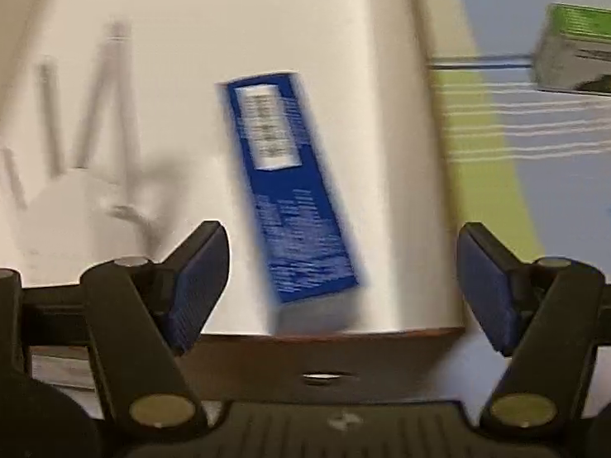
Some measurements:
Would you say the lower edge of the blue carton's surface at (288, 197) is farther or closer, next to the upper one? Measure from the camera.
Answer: Closer
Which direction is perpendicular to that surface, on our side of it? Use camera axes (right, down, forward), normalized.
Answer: [0.06, -0.44, -0.90]
